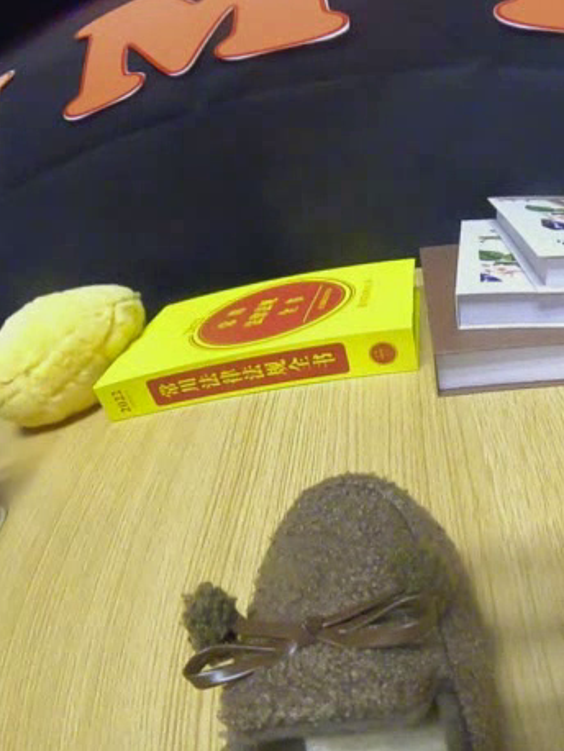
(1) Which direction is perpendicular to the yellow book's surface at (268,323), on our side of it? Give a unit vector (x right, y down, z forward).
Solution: x=-0.27, y=-0.83, z=-0.49
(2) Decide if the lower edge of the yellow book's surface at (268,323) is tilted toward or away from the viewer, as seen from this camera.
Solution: toward
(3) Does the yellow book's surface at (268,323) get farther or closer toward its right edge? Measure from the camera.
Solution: closer
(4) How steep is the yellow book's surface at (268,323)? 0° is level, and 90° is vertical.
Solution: 3°
